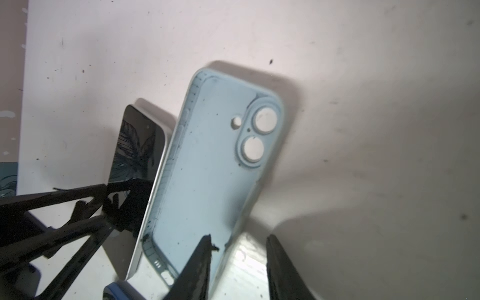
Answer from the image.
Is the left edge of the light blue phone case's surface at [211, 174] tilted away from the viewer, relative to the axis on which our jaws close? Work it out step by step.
Normal (right, down, forward): [-0.48, 0.01, -0.88]
Line between the fingertips: [1.00, 0.00, 0.01]
Result: Yep
